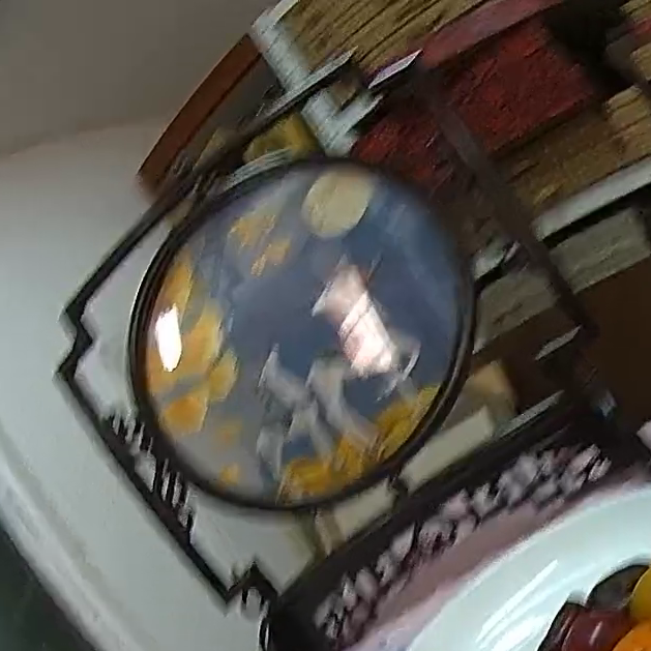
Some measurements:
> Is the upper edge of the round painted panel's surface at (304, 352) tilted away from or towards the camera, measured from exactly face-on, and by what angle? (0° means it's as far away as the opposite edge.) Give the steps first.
Normal (right, down, forward): x=-0.24, y=-0.04, z=-0.97
Result: 0°
